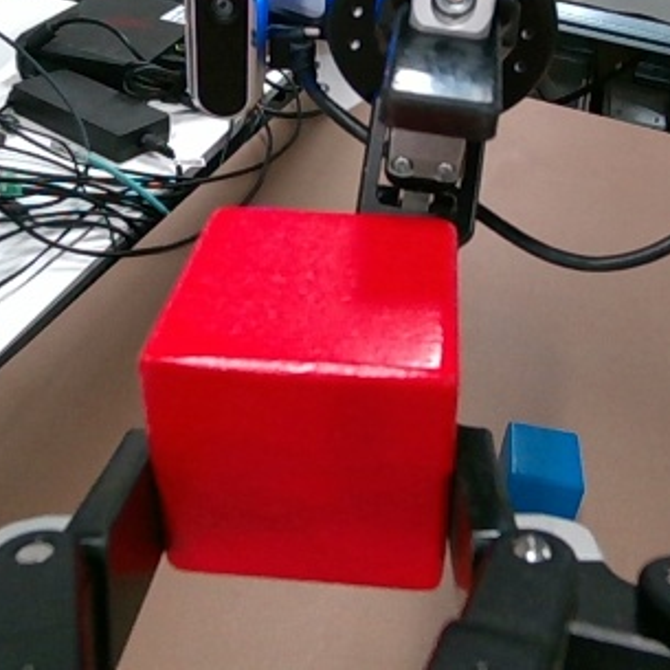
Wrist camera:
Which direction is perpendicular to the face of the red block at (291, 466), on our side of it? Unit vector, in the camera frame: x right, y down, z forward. (-0.08, 0.60, -0.79)
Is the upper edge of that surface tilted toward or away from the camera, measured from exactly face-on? Toward.
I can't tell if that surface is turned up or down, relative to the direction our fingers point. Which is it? Down.
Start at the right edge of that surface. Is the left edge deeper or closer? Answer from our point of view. Deeper.
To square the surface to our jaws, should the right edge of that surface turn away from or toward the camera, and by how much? Turn it 3° away from the camera.
